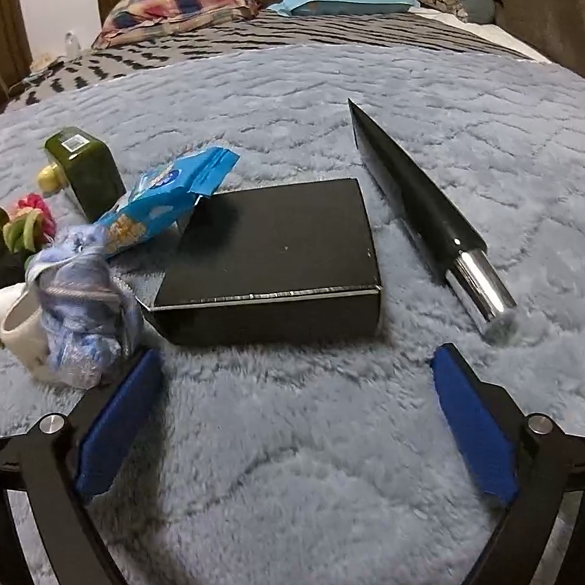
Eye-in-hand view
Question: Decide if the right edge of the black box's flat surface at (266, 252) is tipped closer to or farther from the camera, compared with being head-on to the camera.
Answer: Closer to the camera

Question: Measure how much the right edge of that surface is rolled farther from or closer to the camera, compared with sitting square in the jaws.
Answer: 8° closer to the camera

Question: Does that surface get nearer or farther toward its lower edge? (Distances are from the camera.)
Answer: Nearer

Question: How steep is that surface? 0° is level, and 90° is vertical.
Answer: 4°

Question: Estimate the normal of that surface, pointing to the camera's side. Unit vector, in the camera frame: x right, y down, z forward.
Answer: [-0.14, -0.67, -0.73]

